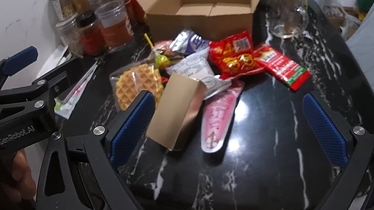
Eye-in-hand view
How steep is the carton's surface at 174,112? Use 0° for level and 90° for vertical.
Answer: 23°
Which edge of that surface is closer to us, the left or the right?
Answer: the right edge
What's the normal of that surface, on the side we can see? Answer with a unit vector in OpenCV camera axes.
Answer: x=-0.37, y=-0.20, z=-0.91
